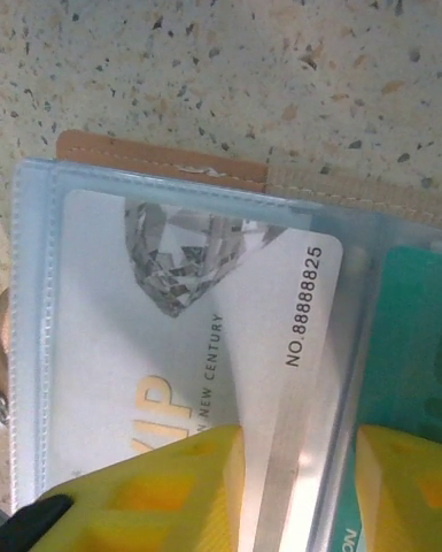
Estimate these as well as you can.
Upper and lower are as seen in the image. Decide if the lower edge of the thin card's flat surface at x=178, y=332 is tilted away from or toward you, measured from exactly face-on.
Away from me
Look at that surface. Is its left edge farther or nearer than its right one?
Farther
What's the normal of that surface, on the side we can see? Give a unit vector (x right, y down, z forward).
x=-0.25, y=0.18, z=-0.95
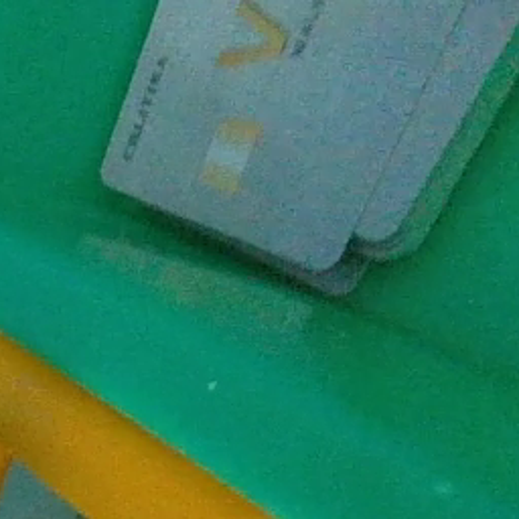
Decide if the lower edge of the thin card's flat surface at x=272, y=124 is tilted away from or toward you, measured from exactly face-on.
Toward me
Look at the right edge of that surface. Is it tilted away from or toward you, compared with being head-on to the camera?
Toward me
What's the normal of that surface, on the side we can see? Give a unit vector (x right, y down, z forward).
x=-0.49, y=-0.16, z=-0.86
